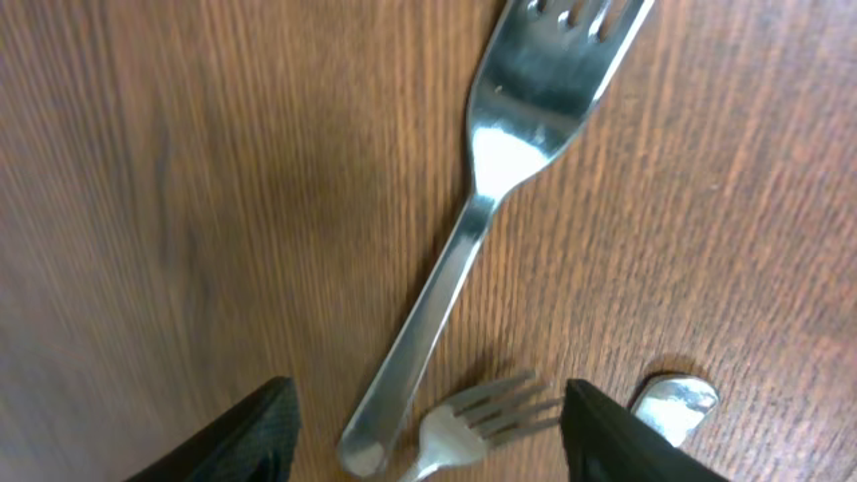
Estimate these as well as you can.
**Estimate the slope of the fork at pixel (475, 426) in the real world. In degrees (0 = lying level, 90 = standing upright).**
1 degree

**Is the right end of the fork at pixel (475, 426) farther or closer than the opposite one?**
Closer

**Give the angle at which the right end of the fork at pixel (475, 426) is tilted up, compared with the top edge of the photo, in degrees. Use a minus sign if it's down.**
27

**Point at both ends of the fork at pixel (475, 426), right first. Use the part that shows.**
(554, 385) and (394, 468)

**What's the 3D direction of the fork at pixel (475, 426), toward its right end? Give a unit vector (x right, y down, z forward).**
x=0.70, y=-0.57, z=-0.42

